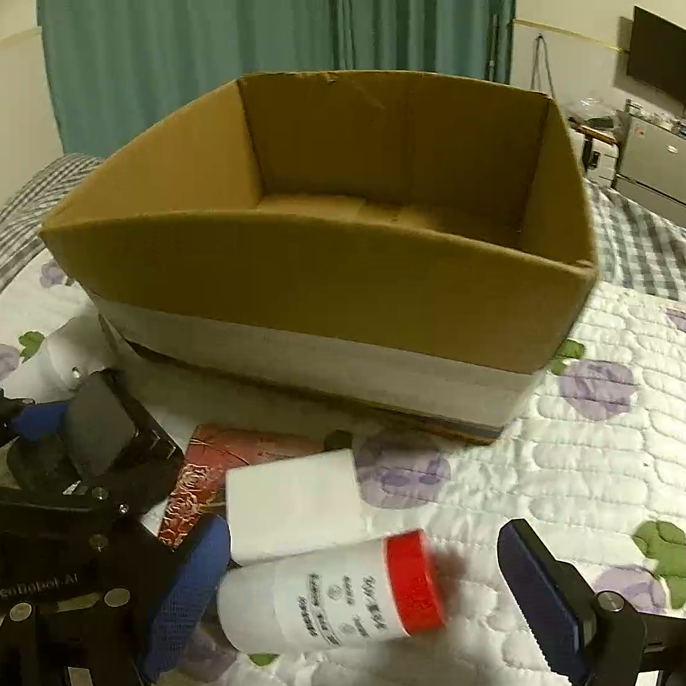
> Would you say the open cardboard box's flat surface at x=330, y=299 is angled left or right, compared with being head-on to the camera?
Left.
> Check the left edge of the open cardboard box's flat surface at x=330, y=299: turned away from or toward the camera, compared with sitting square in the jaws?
Away.
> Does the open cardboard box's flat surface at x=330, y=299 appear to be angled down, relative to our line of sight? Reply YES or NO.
YES
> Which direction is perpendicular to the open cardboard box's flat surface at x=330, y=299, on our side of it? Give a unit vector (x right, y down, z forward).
x=-0.31, y=0.77, z=-0.55
